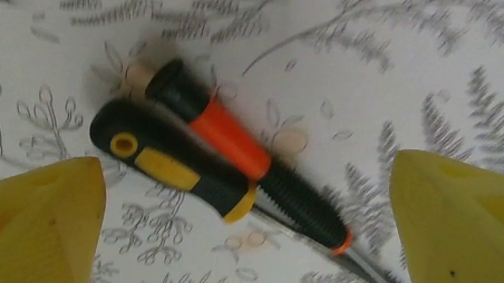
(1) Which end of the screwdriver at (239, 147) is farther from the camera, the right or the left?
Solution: the right end
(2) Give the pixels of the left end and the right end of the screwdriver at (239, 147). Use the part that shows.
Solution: (142, 56) and (348, 248)
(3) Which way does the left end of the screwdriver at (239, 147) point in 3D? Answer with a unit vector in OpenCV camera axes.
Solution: x=-0.64, y=-0.59, z=-0.49
